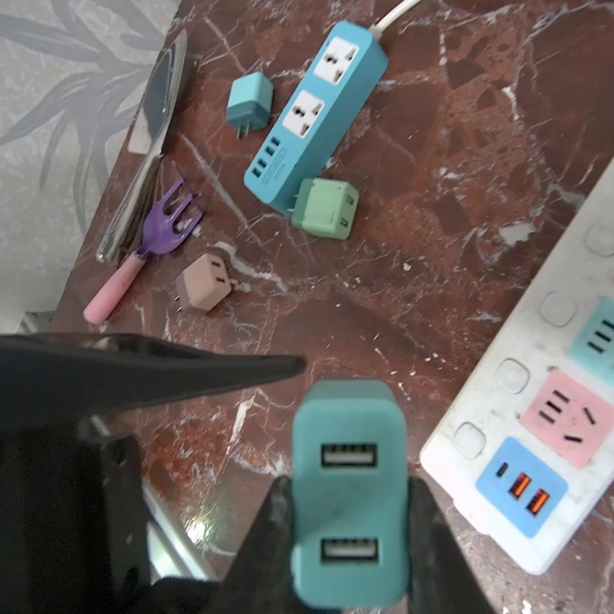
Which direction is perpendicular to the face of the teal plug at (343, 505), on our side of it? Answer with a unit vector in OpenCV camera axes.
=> x=-0.12, y=-0.08, z=-0.99
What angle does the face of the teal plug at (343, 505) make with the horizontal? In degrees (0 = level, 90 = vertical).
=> 29 degrees.
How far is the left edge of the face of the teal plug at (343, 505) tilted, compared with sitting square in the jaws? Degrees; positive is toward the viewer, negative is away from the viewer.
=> -2
